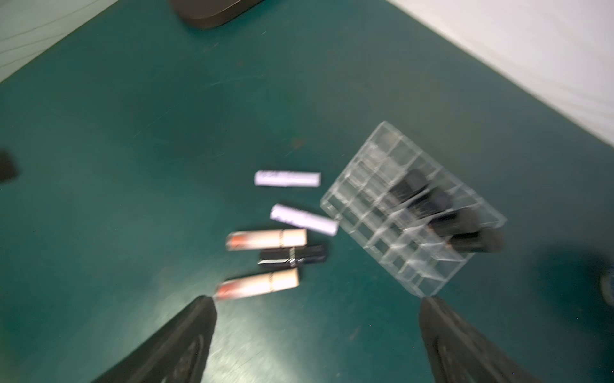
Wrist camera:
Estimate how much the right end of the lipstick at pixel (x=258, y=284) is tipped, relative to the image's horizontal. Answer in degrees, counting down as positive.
-11
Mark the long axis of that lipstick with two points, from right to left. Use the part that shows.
(x=298, y=277) and (x=213, y=293)
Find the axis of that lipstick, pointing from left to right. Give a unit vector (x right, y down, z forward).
[0.98, -0.18, -0.02]
